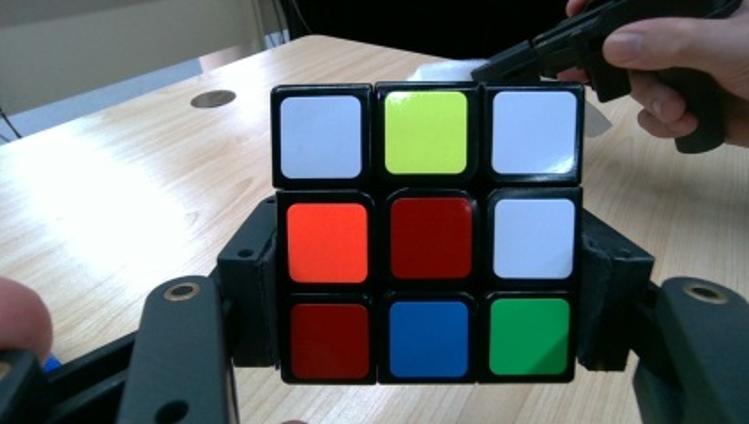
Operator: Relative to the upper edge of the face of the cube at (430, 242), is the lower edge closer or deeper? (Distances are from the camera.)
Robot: deeper
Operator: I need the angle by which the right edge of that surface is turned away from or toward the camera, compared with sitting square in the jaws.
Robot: 2° toward the camera
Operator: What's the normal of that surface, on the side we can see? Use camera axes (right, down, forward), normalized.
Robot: (-0.04, 0.09, -1.00)
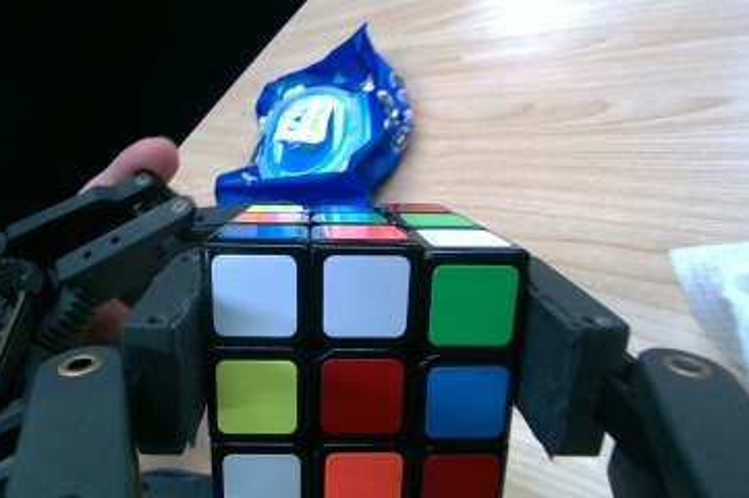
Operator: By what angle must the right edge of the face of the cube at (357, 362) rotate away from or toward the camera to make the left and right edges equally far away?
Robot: turn it 8° toward the camera
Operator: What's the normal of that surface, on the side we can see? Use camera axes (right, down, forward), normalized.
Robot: (0.16, 0.18, -0.97)
